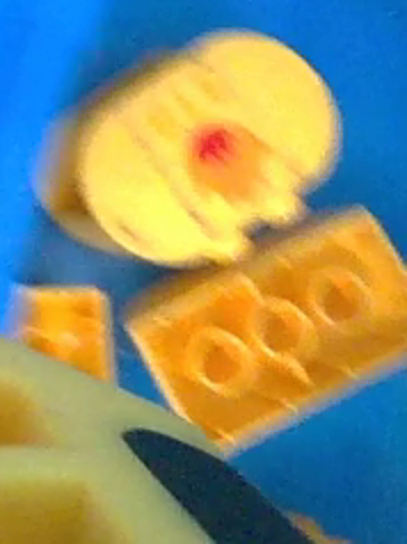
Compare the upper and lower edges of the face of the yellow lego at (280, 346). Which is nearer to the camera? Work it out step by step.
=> Normal (right, down, forward): x=0.45, y=0.11, z=-0.89
Result: Upper.
